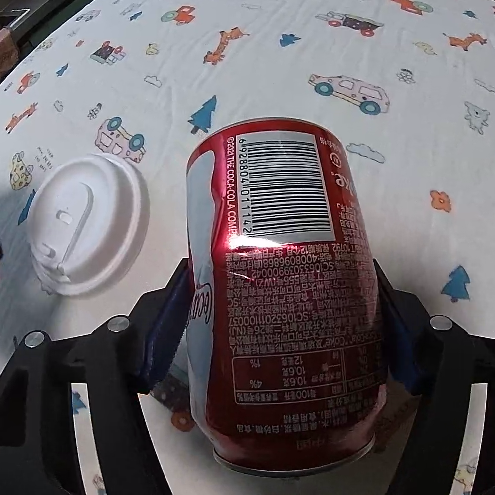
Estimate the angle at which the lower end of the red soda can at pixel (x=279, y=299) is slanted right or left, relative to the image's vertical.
4° right.
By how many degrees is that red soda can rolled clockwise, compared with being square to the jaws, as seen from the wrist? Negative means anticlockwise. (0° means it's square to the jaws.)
-5
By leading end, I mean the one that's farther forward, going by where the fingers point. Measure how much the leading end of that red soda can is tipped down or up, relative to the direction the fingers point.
48° up.
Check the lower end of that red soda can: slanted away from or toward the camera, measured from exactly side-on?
Toward the camera.
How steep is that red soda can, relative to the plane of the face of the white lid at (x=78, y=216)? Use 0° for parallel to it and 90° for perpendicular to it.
2°.
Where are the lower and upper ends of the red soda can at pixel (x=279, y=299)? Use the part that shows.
(x=293, y=475) and (x=267, y=118)
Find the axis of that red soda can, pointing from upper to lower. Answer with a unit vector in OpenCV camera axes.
x=0.03, y=0.96, z=-0.28
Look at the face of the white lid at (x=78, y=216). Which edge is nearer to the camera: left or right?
The right edge.
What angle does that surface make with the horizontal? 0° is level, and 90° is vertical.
1°.
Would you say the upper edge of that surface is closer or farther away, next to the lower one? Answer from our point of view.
Farther away.
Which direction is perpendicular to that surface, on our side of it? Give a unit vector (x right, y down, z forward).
x=-0.19, y=-0.30, z=-0.93
